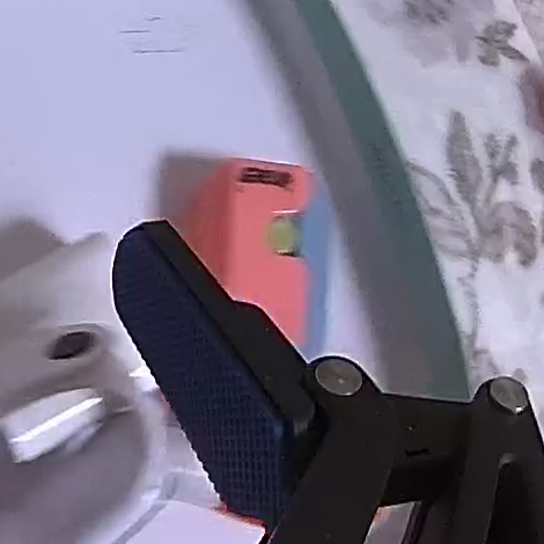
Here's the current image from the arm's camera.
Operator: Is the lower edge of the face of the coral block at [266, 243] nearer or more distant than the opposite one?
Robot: nearer
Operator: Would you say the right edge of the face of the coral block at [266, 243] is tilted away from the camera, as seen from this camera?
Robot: yes
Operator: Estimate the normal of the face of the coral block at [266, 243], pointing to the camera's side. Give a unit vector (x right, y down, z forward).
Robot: x=0.48, y=-0.19, z=-0.86
